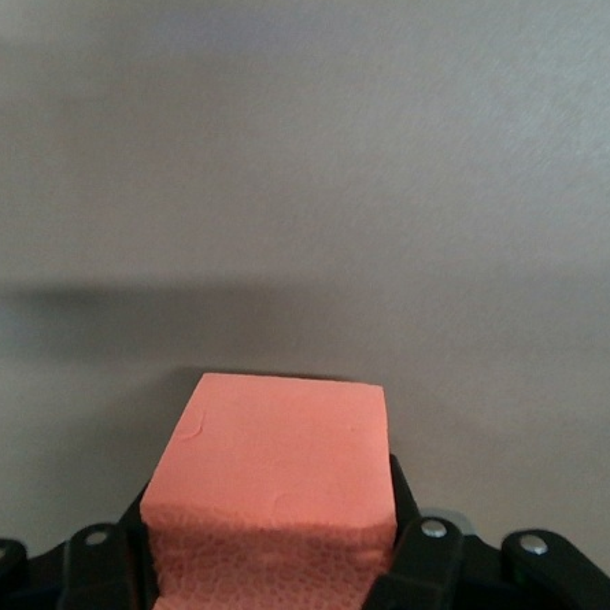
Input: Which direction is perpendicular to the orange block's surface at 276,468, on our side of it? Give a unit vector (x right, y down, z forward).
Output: x=0.04, y=-0.93, z=-0.36
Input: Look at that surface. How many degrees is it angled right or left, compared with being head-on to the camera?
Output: 1° right.
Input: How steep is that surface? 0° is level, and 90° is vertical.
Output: 80°.
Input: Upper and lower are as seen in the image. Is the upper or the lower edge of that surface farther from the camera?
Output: Upper.
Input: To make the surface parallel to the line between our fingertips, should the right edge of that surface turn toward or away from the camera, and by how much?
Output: Turn it 3° toward the camera.
